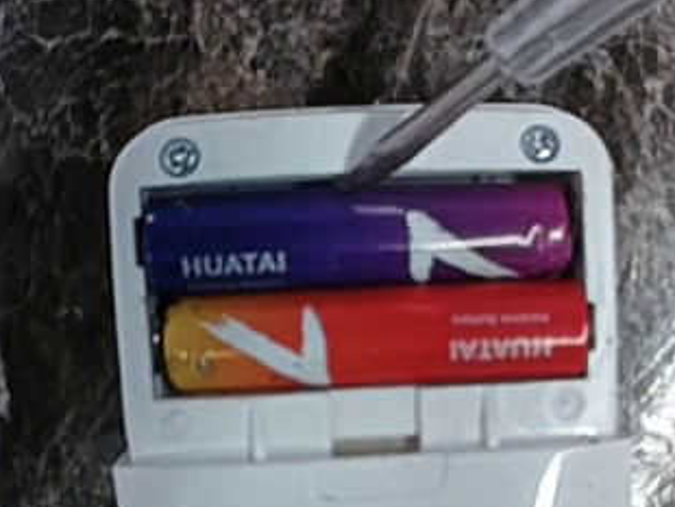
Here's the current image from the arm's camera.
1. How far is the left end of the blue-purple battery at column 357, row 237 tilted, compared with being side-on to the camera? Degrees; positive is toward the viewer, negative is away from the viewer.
3
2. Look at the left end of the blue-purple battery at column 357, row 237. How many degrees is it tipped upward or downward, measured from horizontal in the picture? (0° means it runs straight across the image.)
1° down.
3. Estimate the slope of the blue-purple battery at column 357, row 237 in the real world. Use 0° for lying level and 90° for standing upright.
4°.
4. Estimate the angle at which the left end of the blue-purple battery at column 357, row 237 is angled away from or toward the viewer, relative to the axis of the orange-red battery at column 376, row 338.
1° toward.
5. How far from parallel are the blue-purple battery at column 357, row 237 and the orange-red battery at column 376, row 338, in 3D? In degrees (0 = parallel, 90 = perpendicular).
2°.
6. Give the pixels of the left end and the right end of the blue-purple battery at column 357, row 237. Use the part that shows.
column 142, row 245 and column 573, row 236
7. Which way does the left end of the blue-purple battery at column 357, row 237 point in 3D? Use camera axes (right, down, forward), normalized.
x=-1.00, y=0.02, z=-0.01
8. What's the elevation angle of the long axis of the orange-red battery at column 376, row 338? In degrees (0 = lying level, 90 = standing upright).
3°.
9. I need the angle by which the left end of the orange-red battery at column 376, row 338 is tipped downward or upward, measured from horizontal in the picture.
3° down.
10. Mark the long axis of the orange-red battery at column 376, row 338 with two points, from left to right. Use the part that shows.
column 163, row 350 and column 589, row 329
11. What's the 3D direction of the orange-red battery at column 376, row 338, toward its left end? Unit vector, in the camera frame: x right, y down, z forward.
x=-1.00, y=0.05, z=0.01
